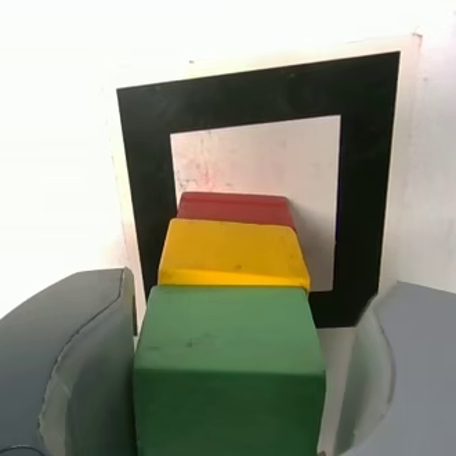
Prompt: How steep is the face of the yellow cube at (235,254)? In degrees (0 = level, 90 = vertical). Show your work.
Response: Normal (right, down, forward): [0.08, -0.92, -0.38]
Up: [0.02, 0.35, -0.94]
Result: 88 degrees.

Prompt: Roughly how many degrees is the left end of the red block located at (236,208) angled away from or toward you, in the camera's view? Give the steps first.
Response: Ends: left (178,203); right (297,212)
Axis, right to left (right, down, forward): [-1.00, -0.09, -0.02]
Result: Toward by 2 degrees.

